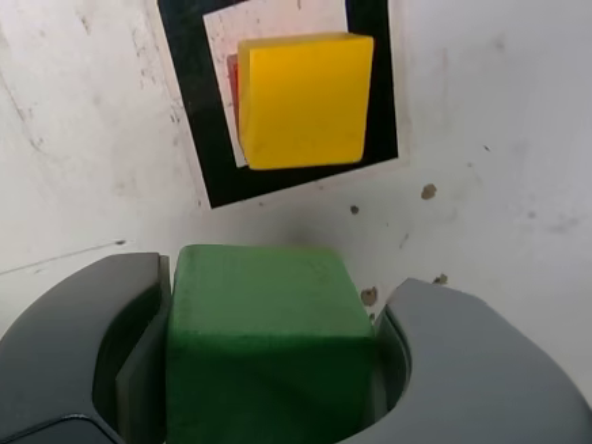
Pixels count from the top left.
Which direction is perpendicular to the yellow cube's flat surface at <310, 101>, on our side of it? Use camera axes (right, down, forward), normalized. x=0.21, y=0.40, z=-0.89
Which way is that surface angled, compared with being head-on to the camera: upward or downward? down
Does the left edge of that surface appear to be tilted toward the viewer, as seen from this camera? yes
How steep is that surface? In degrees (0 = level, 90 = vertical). 3°
